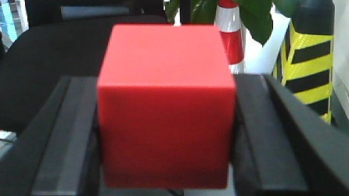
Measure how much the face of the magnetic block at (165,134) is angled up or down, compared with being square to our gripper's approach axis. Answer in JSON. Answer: {"direction": "down", "degrees": 3}
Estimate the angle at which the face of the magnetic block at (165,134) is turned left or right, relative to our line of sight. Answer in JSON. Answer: {"direction": "right", "degrees": 1}
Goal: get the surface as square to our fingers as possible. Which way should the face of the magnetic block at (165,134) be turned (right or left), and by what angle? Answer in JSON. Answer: {"turn": "none", "degrees": 0}
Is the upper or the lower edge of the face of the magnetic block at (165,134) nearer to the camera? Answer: Upper
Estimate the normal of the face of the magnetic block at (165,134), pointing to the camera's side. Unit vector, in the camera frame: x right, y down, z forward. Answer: (0.03, 0.63, -0.77)
